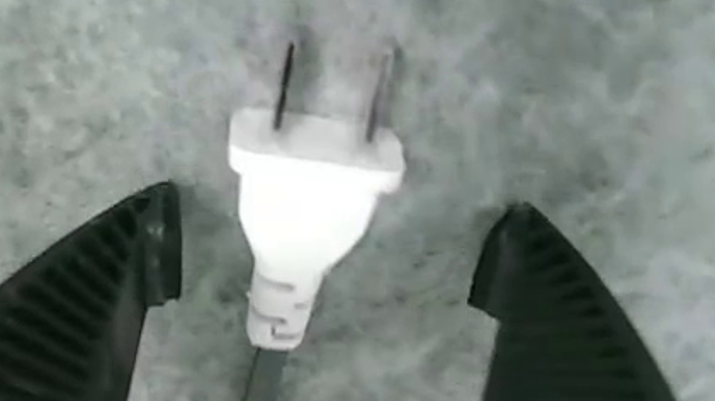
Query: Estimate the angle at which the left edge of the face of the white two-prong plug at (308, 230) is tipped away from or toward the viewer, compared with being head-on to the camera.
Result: toward by 4°
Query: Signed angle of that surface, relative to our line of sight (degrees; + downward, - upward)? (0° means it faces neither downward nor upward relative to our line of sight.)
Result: 43
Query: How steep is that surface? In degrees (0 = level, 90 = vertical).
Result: 5°
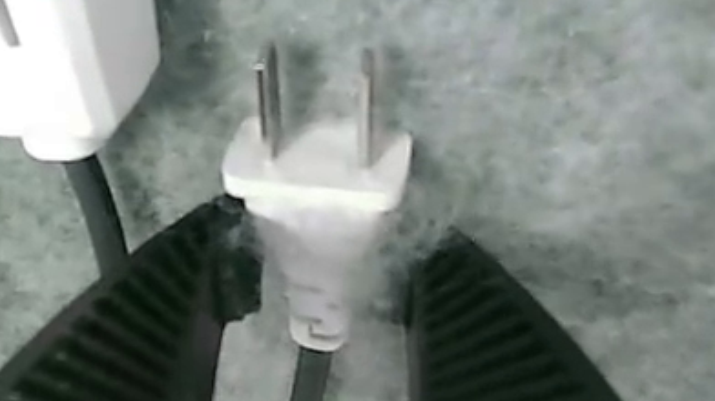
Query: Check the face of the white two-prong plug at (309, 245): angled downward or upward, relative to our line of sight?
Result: down
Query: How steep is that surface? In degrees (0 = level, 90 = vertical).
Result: 8°
